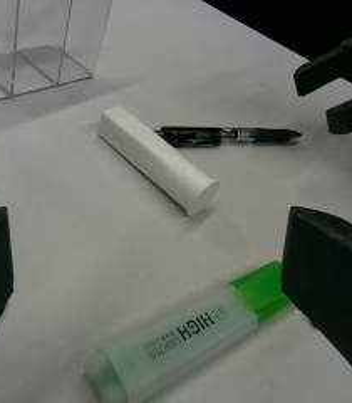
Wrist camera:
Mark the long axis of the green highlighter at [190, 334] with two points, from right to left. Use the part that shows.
[291, 280] and [89, 386]

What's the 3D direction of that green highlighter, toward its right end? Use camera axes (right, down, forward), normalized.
(0.76, -0.21, 0.62)

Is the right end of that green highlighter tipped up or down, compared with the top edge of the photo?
up

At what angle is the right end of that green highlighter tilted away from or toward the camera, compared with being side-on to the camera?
away from the camera by 36 degrees

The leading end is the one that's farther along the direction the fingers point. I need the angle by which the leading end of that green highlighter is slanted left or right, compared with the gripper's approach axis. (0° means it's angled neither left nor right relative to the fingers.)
right by 58 degrees

